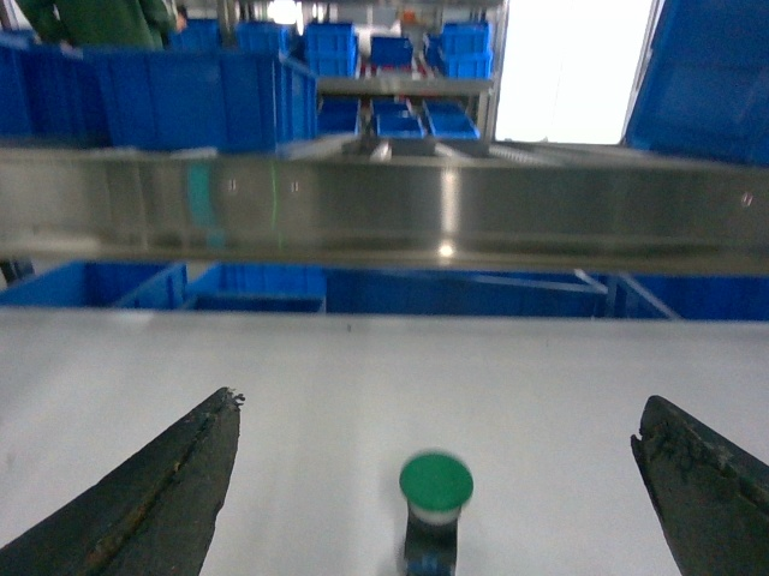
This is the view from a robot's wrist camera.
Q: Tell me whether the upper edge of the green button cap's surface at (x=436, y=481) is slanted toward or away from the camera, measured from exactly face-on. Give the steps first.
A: Normal (right, down, forward): [-0.02, -0.86, -0.51]
Result: away
